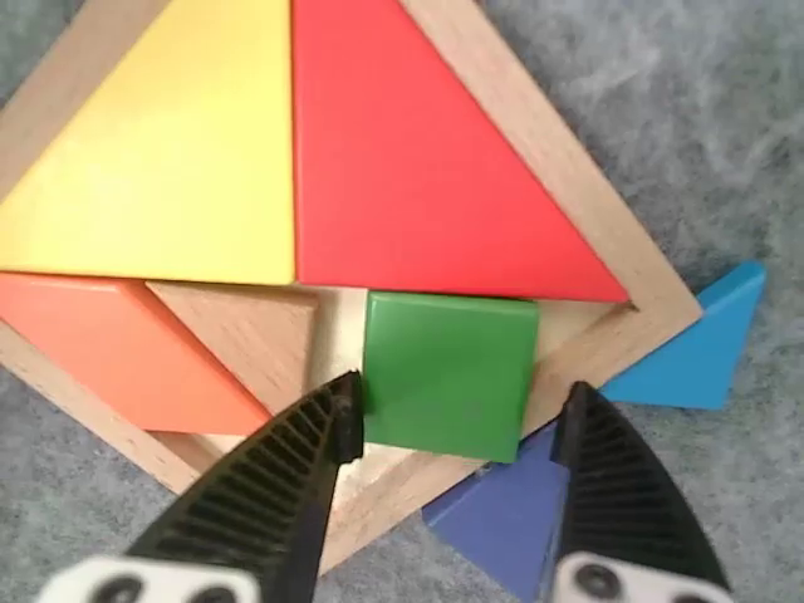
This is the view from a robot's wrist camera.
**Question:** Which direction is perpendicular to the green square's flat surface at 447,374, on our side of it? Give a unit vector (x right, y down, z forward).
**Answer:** [-0.07, 0.36, -0.93]

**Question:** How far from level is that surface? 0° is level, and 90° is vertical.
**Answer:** 6°

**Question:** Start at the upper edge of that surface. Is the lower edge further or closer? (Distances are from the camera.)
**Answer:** Further

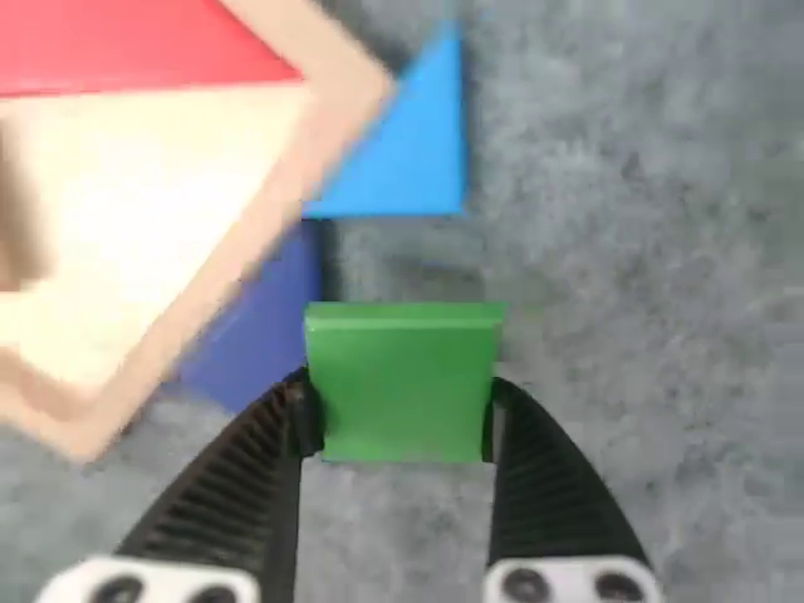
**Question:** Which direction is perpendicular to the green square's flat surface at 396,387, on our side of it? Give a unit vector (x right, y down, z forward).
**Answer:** [-0.03, 0.53, -0.85]

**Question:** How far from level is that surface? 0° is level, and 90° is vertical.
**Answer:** 6°

